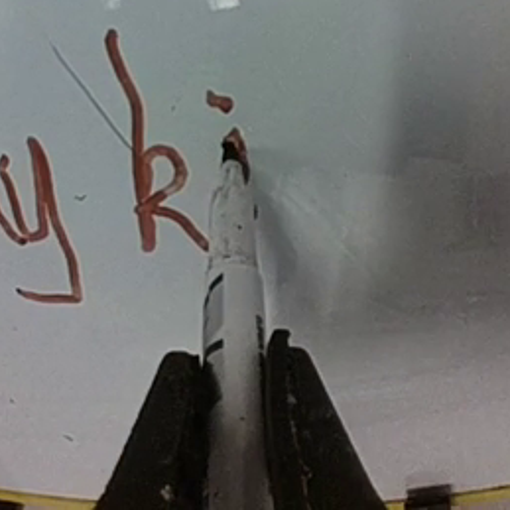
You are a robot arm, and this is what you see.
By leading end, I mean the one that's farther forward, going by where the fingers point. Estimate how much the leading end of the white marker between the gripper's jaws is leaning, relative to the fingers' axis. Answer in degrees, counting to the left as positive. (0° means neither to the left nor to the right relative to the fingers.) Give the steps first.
Ends: upper [230, 130]; lower [241, 509]
Axis, lower to upper (right, down, forward): [-0.04, -0.54, 0.84]
Fingers: [-0.03, -0.70, 0.71]
Result: 1

